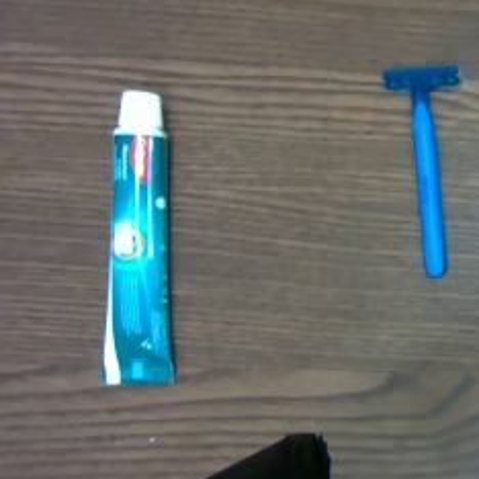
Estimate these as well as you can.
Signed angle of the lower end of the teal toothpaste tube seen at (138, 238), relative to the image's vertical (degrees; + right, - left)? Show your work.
Ends: lower (136, 386); upper (140, 91)
Result: -1
